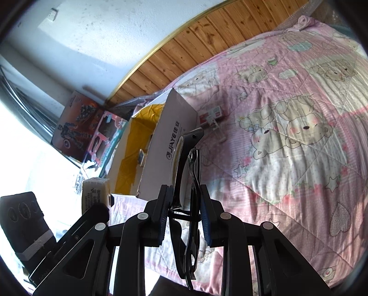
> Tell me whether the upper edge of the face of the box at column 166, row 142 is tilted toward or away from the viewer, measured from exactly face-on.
Away.
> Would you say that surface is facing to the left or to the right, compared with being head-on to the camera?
Right.
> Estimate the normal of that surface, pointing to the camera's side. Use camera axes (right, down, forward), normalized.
(0.75, -0.24, -0.61)
